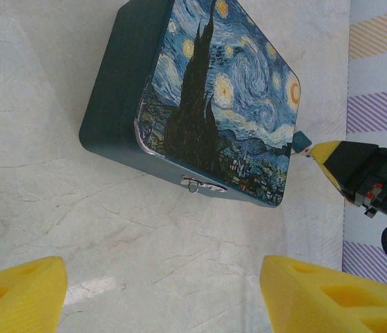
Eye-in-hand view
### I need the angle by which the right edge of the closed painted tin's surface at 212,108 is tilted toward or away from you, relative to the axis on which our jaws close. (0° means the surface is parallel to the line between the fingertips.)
41 degrees away from me.

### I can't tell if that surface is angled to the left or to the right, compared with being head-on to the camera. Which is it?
To the right.

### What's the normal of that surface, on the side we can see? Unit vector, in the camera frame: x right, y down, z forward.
x=0.73, y=0.03, z=-0.68

